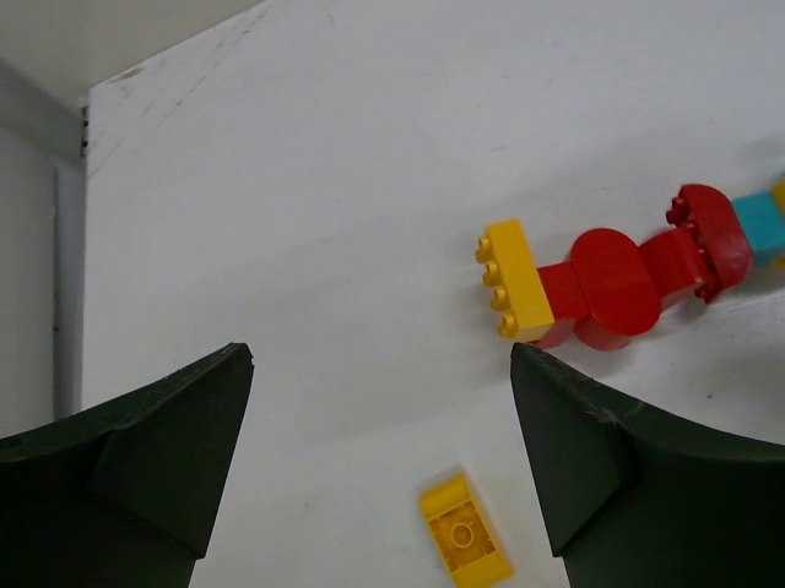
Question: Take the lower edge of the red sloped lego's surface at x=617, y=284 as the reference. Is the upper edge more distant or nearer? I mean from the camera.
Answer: More distant

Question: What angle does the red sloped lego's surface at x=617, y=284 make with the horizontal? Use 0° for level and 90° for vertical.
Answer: 13°

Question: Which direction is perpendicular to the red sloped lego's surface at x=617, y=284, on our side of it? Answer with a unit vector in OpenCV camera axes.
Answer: [-0.08, -0.36, -0.93]

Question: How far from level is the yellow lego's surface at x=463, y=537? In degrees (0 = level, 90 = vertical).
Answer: 4°

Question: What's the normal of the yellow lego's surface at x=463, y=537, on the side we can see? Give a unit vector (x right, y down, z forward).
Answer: [-0.26, -0.36, -0.89]

